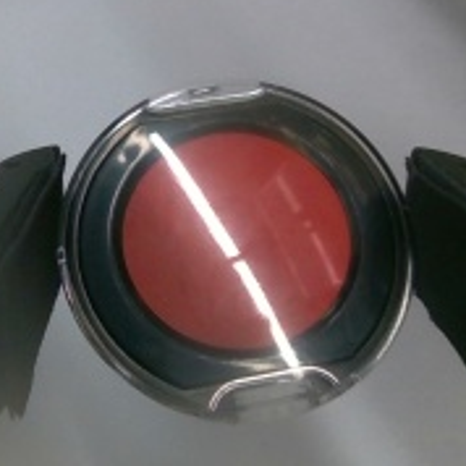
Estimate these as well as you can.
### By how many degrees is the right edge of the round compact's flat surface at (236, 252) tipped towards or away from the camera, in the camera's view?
5 degrees away from the camera

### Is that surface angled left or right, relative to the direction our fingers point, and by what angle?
1 degree left

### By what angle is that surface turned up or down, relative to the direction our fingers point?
30 degrees up

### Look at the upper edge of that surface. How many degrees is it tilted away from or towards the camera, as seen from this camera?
2 degrees away from the camera

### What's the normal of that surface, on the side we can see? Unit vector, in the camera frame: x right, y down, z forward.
[0.08, -0.07, -0.99]

